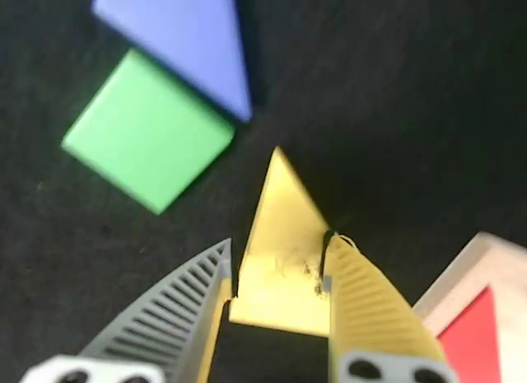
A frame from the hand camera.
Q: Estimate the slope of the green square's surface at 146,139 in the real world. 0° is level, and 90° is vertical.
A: 1°
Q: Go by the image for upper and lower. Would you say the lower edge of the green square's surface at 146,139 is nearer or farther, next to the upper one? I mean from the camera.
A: farther
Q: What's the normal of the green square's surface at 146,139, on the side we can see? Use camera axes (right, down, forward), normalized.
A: [0.00, 0.43, -0.90]
